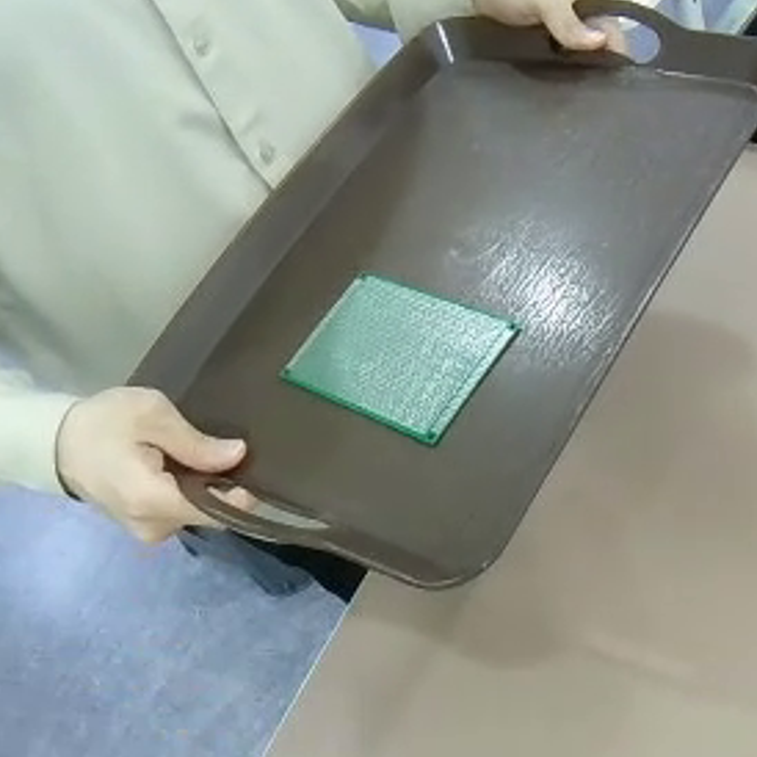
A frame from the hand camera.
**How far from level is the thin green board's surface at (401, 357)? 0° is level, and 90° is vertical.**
3 degrees

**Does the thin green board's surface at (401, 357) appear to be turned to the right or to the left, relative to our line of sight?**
to the left

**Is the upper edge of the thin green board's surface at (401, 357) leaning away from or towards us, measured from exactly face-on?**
away from us

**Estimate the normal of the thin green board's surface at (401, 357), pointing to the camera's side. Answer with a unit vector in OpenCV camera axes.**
x=-0.42, y=-0.56, z=-0.72

